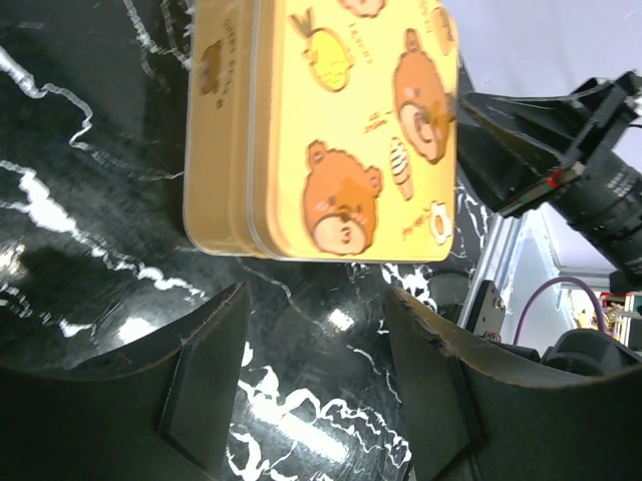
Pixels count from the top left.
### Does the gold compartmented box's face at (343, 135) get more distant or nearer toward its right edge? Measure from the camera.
More distant

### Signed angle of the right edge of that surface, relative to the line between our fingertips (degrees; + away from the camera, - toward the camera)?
46

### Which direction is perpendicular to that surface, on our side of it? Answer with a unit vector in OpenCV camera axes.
(0.72, 0.01, -0.69)

